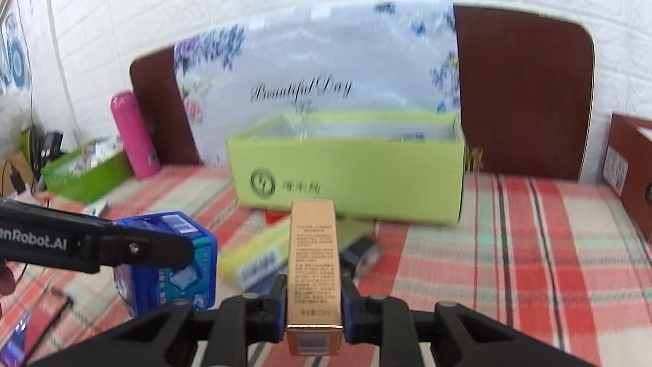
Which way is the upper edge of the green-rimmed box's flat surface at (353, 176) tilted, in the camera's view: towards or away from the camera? towards the camera
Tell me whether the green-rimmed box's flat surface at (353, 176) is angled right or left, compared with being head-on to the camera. left
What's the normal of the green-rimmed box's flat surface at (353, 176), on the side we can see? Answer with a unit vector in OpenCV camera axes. x=-0.34, y=0.42, z=-0.84
